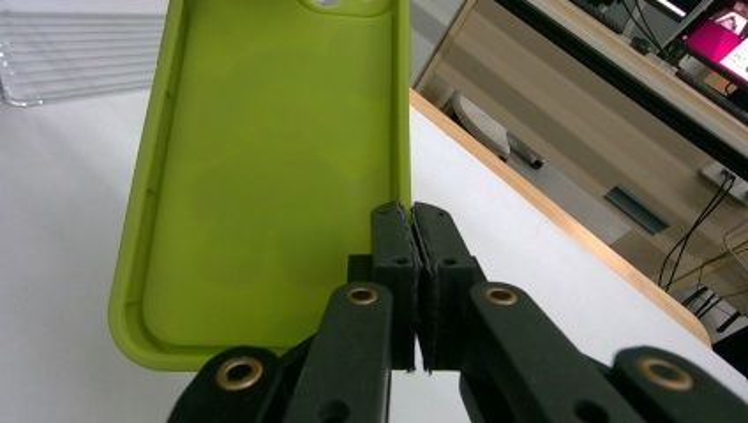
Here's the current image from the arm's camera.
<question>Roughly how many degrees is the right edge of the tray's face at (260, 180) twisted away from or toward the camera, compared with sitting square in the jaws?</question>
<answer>away by 3°</answer>
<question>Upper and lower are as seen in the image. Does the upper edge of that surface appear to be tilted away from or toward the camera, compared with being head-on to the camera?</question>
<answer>away</answer>
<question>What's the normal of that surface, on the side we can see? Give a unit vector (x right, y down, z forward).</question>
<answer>x=0.07, y=-0.23, z=-0.97</answer>
